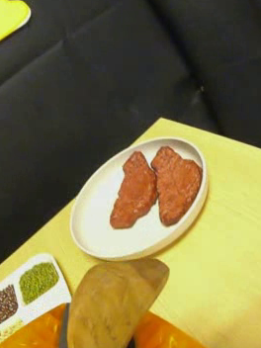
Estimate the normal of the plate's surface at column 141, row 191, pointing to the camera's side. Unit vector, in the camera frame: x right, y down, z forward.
(-0.61, -0.56, -0.56)
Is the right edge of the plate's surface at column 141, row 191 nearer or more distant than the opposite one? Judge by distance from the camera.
Nearer.
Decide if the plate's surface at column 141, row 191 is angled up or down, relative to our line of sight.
Up.
